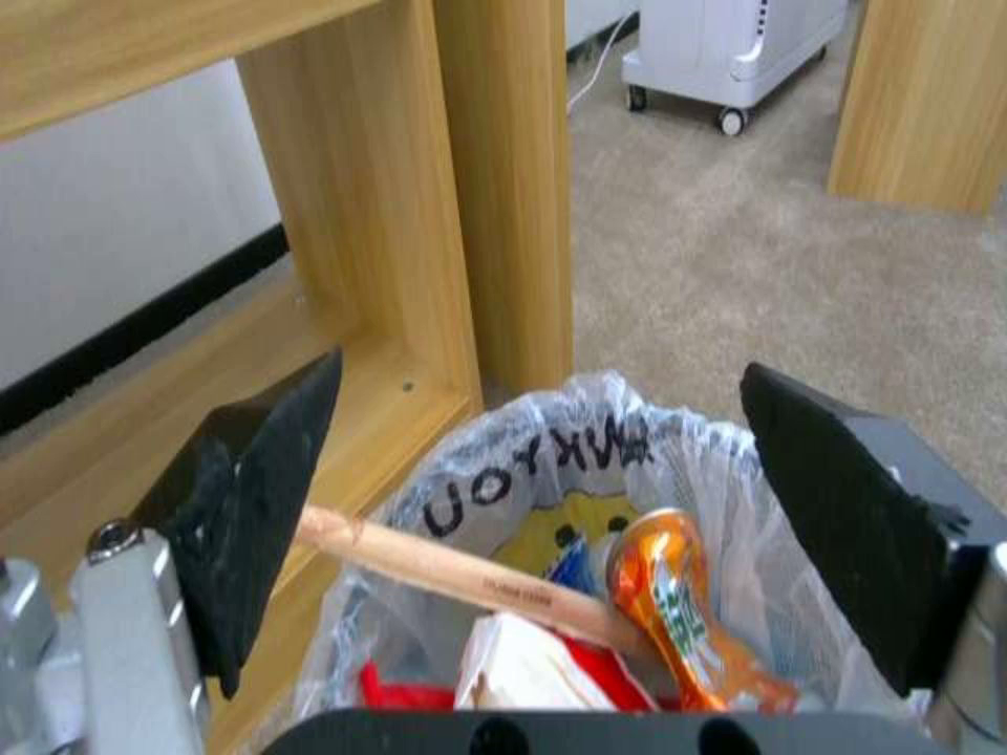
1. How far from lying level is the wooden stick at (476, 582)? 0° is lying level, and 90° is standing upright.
28°.
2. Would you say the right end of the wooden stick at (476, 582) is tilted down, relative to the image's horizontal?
Yes.
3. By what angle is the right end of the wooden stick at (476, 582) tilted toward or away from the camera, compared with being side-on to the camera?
Away by 15°.
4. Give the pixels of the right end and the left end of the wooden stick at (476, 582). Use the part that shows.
(656, 640) and (298, 523)
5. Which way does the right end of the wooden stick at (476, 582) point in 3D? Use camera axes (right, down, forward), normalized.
x=0.94, y=0.29, z=0.20
